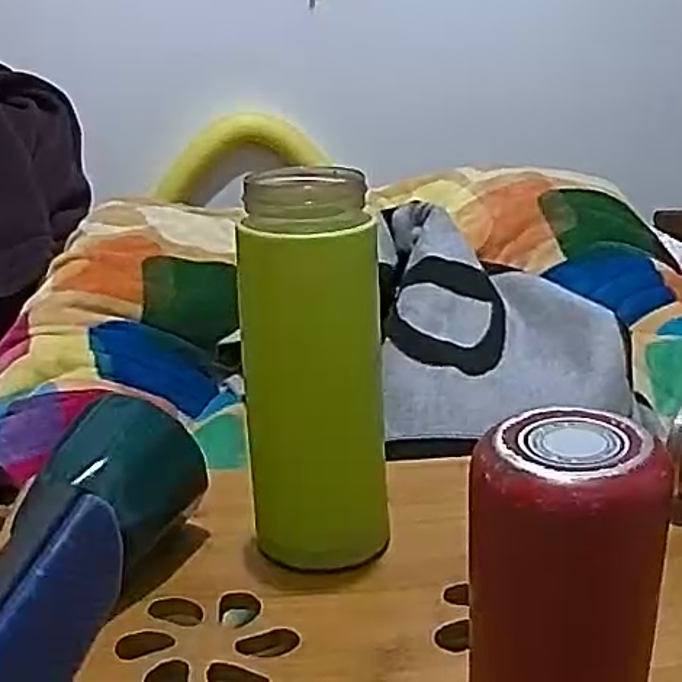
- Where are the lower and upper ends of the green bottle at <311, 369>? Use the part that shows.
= <322, 570> and <307, 166>
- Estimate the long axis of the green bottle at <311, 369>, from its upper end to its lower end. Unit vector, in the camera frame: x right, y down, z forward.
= x=0.01, y=0.94, z=0.33
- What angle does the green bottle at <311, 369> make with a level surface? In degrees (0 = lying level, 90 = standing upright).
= 88°
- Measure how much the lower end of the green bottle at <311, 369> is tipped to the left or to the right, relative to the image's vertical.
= right by 2°
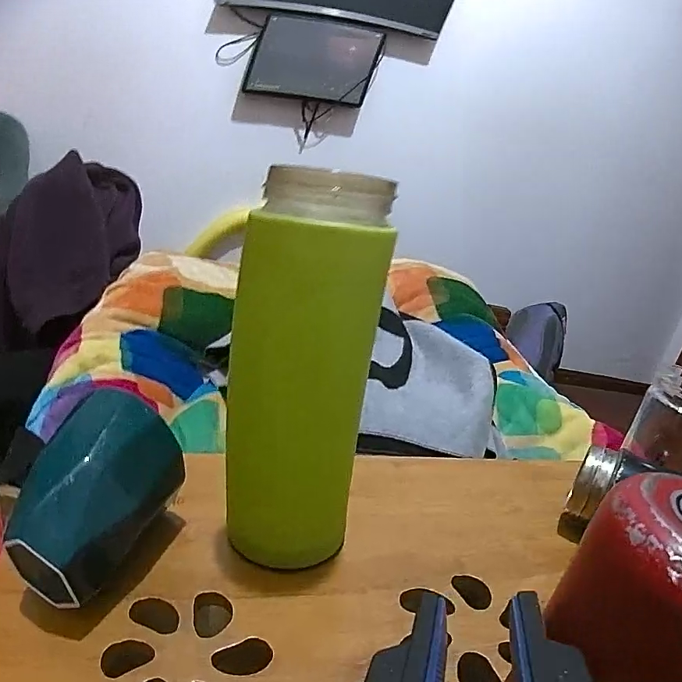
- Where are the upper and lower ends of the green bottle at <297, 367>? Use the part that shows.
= <337, 171> and <282, 568>
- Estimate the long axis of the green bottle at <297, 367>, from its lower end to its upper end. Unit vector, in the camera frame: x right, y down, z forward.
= x=0.16, y=-0.94, z=-0.30
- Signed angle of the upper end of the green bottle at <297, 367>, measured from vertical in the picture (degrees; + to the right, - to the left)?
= 8
